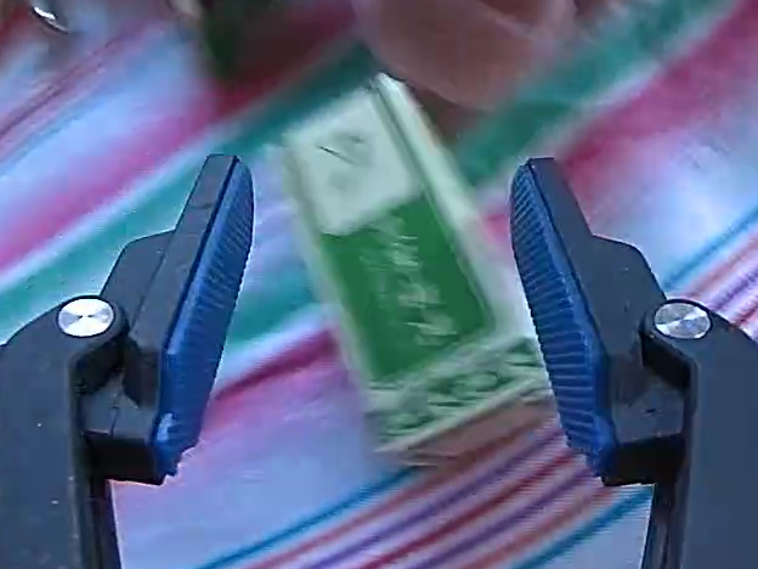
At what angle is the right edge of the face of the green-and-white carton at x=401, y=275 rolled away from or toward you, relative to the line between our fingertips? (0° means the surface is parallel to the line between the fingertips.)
toward by 22 deg
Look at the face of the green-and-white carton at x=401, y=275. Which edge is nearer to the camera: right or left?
right
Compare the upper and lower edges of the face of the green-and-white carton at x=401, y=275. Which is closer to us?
lower
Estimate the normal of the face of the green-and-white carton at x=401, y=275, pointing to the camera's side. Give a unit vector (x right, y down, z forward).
x=-0.36, y=-0.22, z=-0.90
